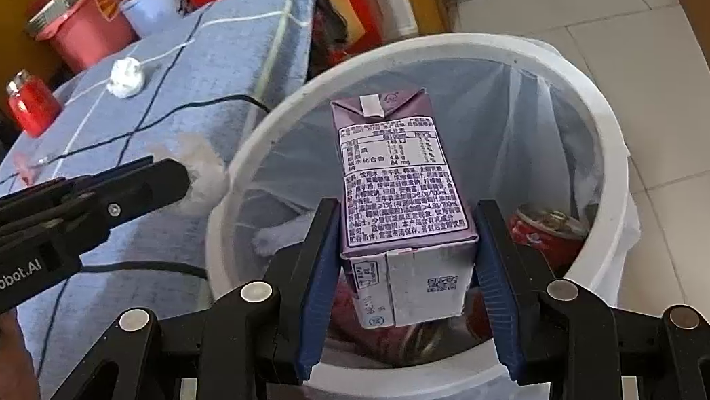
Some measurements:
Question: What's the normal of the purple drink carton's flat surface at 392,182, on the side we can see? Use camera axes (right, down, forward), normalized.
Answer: [-0.11, -0.62, -0.78]

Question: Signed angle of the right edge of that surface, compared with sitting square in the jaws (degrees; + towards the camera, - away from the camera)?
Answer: 2

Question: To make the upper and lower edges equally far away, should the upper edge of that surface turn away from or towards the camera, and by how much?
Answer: turn it towards the camera by 40°

